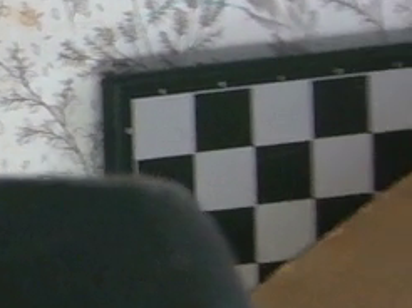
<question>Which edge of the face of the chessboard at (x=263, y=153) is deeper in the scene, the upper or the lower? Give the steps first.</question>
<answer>Normal (right, down, forward): x=0.59, y=0.29, z=-0.75
Result: the lower edge</answer>
